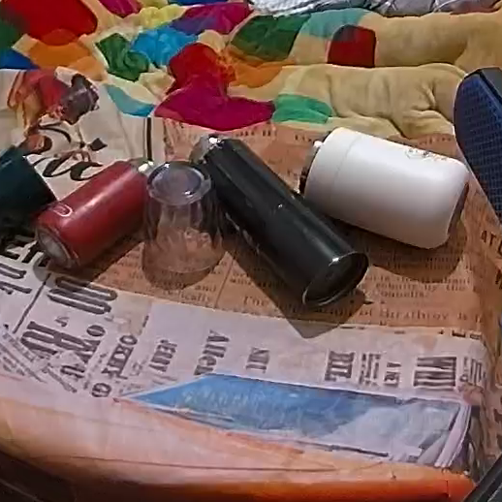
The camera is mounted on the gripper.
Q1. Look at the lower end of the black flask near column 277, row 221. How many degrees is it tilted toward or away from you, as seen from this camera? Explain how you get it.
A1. Ends: lower column 346, row 297; upper column 209, row 142
Axis, upper to lower (right, down, forward): (0.50, 0.67, -0.55)
Result: 35° toward me

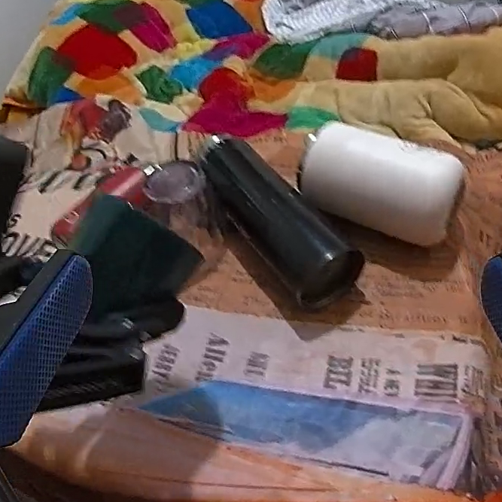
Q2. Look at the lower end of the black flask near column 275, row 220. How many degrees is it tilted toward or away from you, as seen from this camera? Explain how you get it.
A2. Ends: lower column 342, row 295; upper column 209, row 143
Axis, upper to lower (right, down, forward): (0.48, 0.64, -0.60)
Result: 40° toward me

